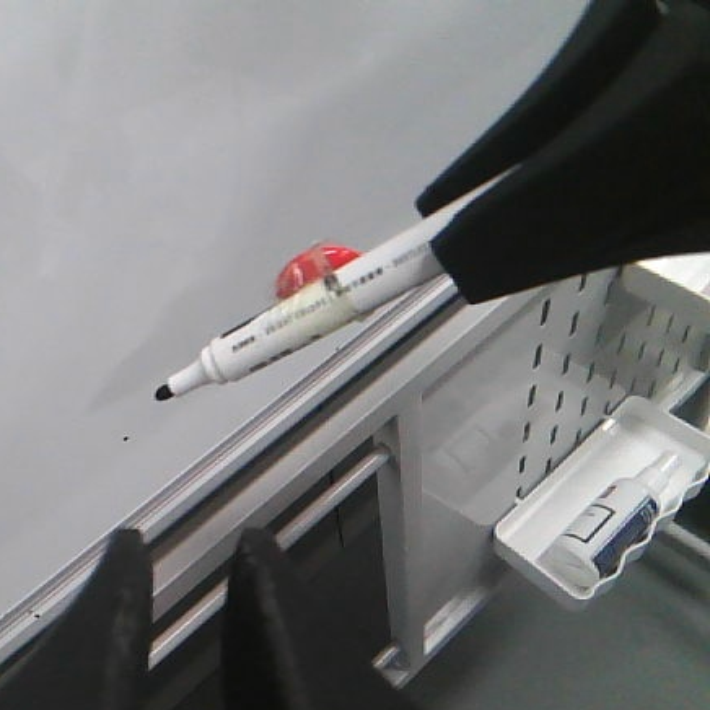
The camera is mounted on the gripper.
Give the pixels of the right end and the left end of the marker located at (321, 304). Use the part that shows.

(502, 194) and (158, 403)

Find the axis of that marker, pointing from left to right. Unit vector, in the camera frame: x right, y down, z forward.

(0.84, -0.48, -0.25)

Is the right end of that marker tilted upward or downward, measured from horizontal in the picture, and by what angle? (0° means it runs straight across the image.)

Upward by 31 deg

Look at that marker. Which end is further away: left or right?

The left end

